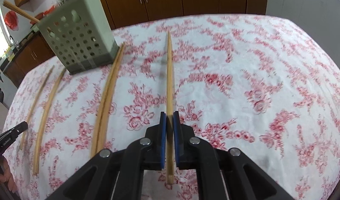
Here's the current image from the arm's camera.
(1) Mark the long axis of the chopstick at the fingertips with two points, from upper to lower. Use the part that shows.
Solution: (169, 31) and (170, 184)
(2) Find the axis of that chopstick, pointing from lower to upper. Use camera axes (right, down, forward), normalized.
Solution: [0.00, -0.81, 0.59]
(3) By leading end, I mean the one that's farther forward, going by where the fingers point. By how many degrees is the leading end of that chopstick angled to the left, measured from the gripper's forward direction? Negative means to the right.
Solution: 0
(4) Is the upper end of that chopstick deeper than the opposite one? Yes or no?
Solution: Yes
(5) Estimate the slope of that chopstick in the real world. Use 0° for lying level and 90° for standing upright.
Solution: 2 degrees
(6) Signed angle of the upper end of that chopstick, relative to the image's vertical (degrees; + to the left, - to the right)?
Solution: 0
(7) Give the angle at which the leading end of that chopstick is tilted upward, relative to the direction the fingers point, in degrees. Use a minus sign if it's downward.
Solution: 32
